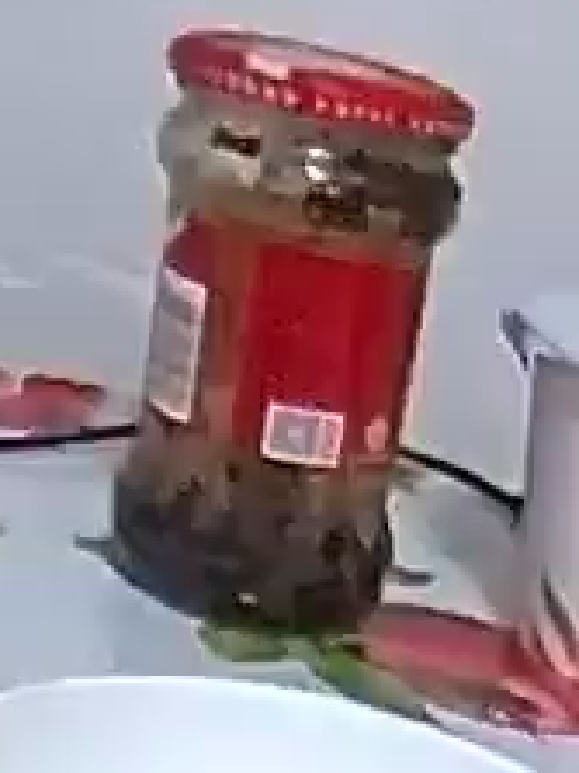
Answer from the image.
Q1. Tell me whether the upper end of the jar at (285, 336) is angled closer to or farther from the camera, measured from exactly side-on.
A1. closer

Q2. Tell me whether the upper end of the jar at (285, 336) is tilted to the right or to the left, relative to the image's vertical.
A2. right

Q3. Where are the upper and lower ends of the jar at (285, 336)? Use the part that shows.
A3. (336, 51) and (226, 622)

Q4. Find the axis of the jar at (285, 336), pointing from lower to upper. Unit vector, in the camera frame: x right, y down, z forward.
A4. [0.23, -0.94, -0.26]

